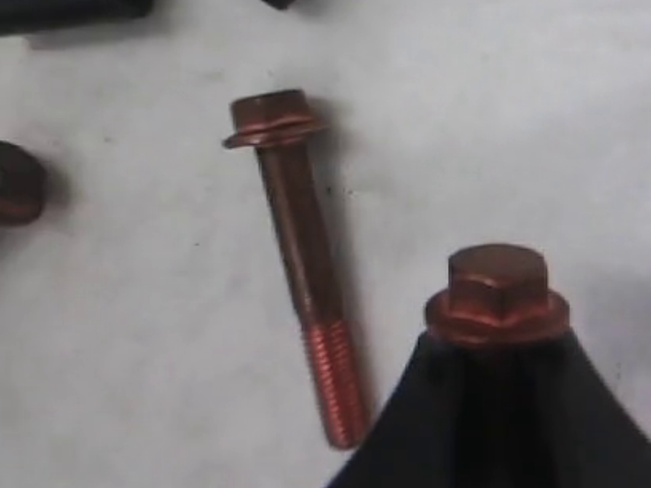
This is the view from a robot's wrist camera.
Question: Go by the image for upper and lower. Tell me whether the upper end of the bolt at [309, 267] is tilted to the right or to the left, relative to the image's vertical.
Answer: To the left

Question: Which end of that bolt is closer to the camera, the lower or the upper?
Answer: The upper end

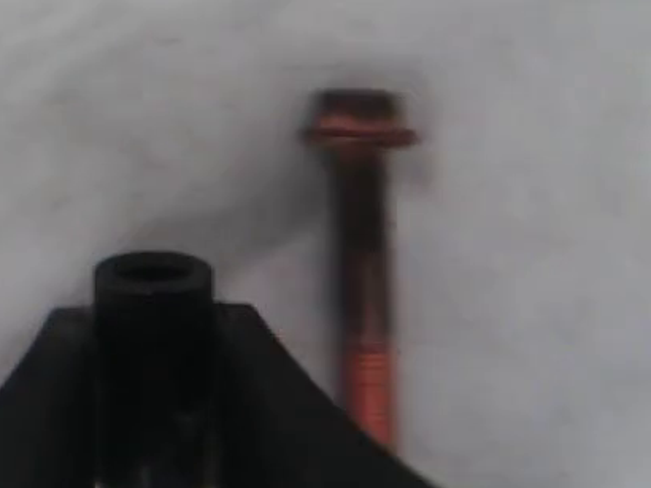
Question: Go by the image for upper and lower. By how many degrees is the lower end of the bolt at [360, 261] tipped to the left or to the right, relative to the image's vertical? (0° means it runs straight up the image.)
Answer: 2 deg to the right

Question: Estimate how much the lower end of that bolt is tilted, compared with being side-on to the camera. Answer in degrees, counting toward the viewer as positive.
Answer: -11

